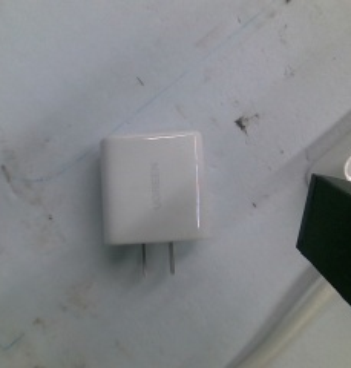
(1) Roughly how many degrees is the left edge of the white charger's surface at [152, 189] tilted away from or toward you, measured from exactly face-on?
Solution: 3° toward me.
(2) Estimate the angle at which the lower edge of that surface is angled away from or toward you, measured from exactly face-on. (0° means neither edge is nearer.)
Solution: 4° toward me.
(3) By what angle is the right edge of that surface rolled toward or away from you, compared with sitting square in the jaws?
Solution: 3° toward me.
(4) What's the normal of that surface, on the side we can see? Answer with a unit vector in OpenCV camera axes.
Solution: [0.13, -0.09, -0.99]
